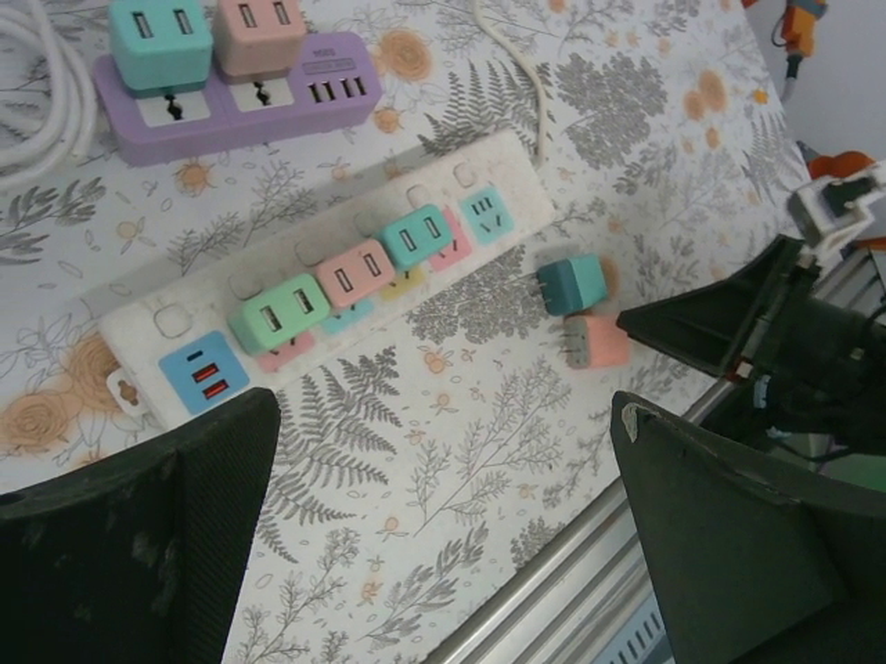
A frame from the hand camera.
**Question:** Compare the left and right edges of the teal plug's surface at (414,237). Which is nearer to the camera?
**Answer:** The left edge

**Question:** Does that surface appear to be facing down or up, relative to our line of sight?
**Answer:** Up

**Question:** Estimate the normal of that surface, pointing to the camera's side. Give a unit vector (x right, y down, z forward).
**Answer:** x=0.48, y=-0.15, z=-0.86

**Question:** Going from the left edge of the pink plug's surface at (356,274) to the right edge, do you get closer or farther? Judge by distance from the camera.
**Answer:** Farther

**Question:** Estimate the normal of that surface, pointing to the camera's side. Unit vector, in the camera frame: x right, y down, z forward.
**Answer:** x=0.47, y=-0.10, z=-0.88

